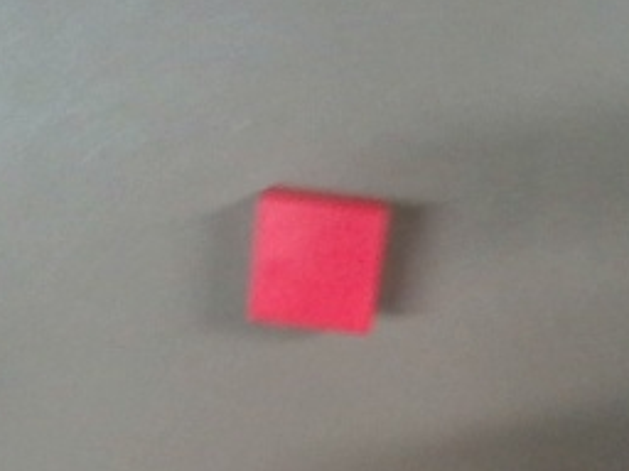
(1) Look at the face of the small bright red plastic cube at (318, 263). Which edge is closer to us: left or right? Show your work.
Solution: Normal (right, down, forward): [-0.18, 0.09, -0.98]
Result: Right
